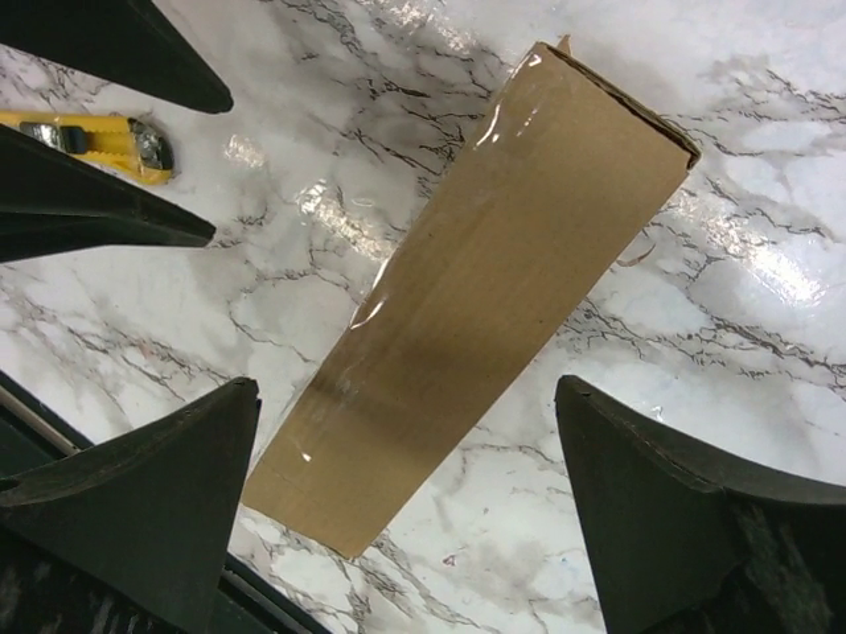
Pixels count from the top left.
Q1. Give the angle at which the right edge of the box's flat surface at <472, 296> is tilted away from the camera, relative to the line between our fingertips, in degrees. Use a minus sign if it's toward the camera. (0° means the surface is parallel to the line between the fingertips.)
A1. -7

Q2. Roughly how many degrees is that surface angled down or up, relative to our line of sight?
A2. 19° down

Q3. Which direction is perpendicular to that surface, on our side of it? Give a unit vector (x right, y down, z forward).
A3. [-0.12, 0.36, -0.92]

